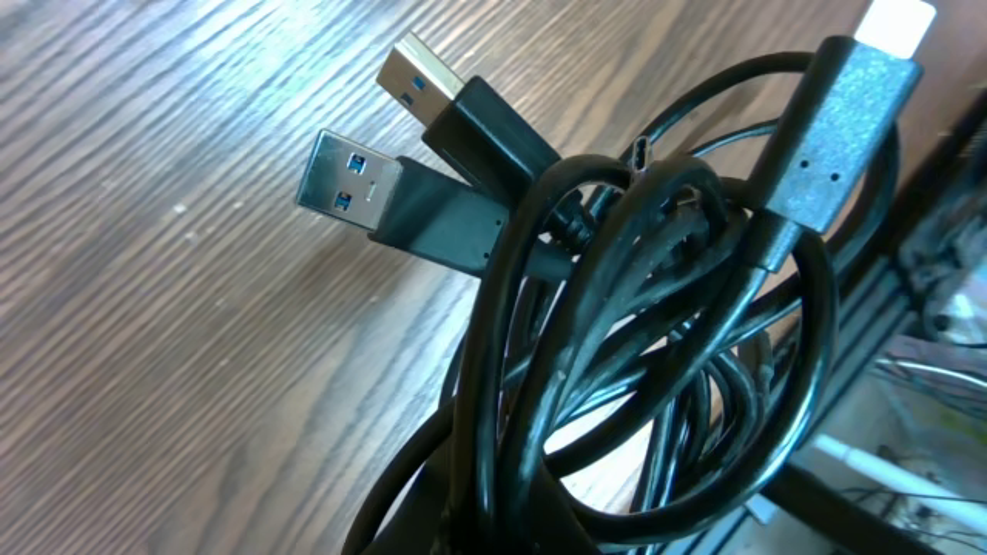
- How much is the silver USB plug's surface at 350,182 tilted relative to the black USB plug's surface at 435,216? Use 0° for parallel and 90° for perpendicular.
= 13°
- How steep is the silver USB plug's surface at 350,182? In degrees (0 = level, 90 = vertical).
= 8°
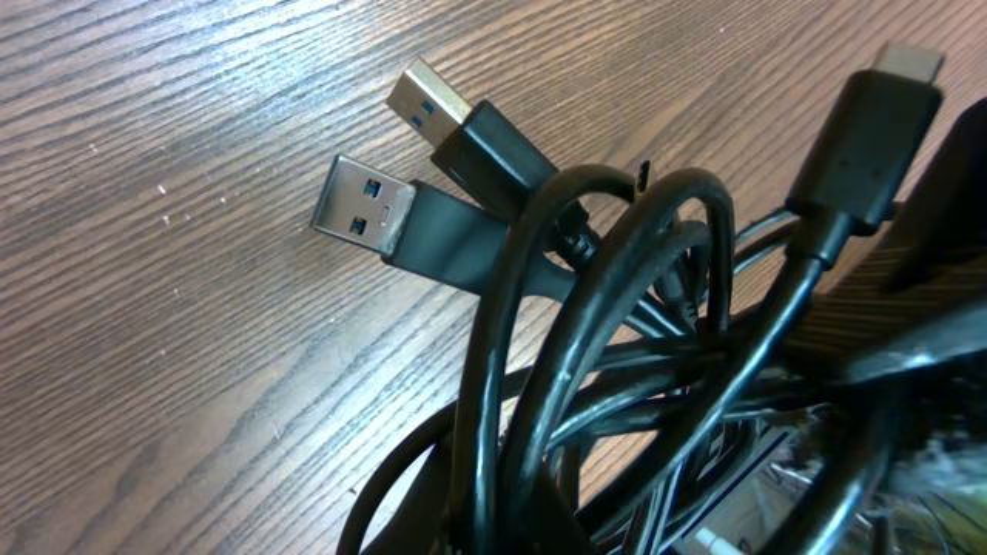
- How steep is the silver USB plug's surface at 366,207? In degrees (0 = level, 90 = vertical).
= 10°
